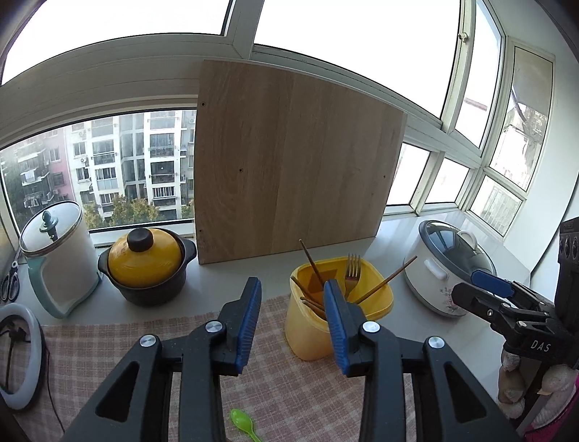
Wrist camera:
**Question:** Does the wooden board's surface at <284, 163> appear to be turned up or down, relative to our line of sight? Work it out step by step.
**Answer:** Normal (right, down, forward): x=0.44, y=0.44, z=-0.78
Result: Down

